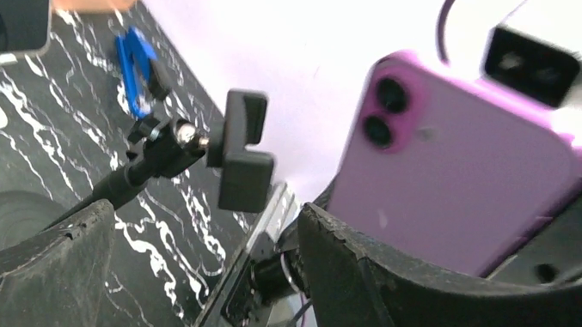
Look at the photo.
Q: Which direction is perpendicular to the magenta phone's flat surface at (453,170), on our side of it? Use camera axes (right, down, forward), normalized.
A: x=-0.67, y=0.44, z=-0.59
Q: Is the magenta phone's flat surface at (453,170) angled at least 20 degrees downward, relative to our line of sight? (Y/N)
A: Y
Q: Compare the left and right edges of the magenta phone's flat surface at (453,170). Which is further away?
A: Left.
